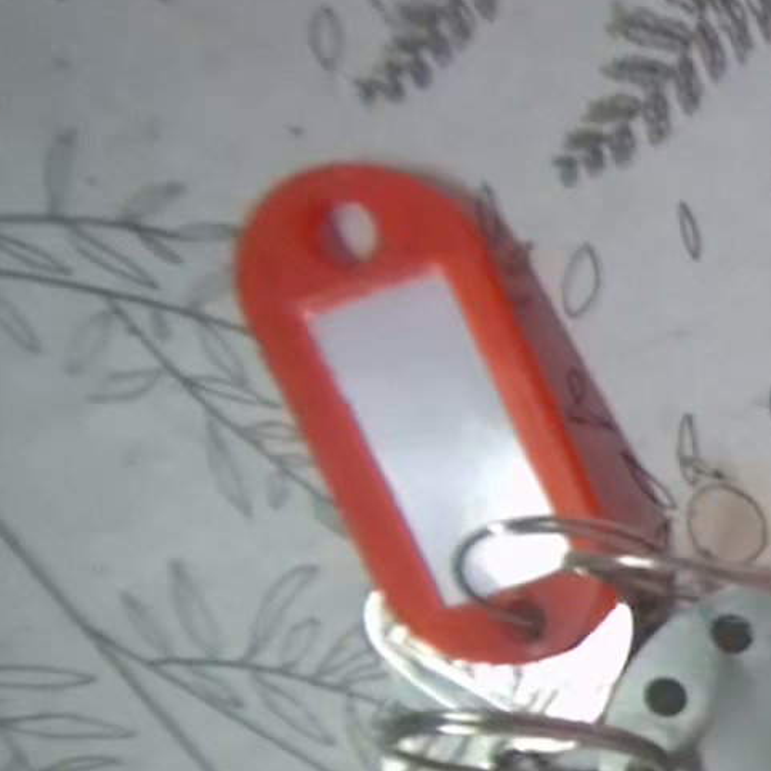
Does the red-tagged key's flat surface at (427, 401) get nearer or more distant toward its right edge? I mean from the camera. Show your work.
Normal (right, down, forward): [-0.51, -0.06, -0.86]
Result: Nearer
